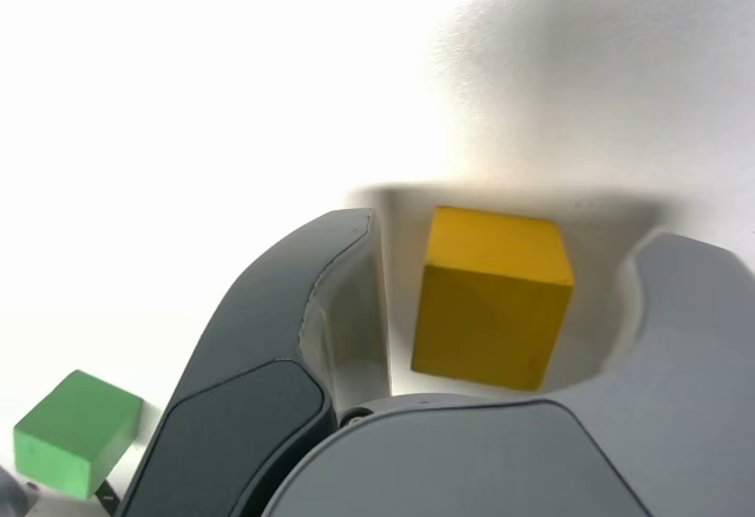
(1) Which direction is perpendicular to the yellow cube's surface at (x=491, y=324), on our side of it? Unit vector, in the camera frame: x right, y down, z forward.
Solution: [-0.18, 0.40, -0.90]
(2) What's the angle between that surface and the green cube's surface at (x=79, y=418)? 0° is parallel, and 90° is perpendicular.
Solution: 85°
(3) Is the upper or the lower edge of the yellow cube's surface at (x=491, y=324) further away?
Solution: lower
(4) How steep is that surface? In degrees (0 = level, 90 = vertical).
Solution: 6°
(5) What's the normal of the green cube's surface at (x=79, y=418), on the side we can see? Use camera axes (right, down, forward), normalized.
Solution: [0.40, -0.75, -0.52]
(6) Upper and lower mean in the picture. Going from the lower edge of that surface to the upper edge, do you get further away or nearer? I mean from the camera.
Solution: further away
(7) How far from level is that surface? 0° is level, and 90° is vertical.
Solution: 89°
